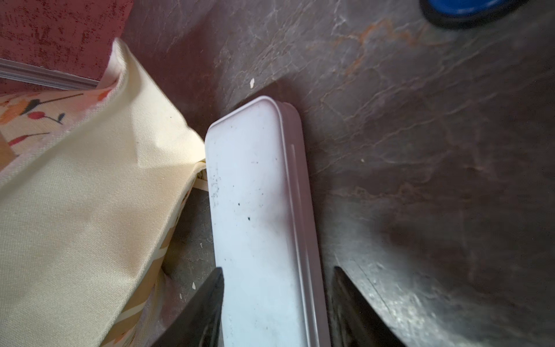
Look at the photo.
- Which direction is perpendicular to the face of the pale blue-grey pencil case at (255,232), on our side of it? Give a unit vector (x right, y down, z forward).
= (-0.62, 0.04, -0.78)
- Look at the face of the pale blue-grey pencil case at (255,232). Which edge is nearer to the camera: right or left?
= the right edge
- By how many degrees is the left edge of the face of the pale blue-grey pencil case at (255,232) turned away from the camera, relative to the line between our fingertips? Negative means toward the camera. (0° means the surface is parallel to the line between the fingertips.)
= 39
